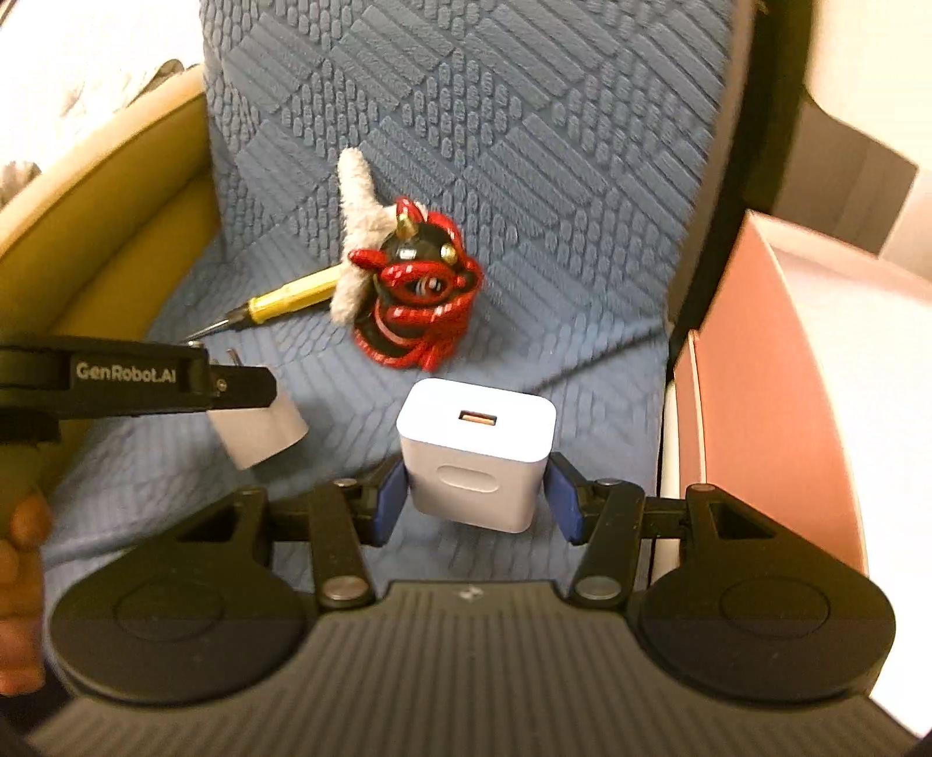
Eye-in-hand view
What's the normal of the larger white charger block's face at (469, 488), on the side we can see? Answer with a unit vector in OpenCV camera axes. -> (-0.25, 0.58, -0.78)
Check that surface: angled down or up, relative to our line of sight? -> down
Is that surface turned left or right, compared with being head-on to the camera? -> left
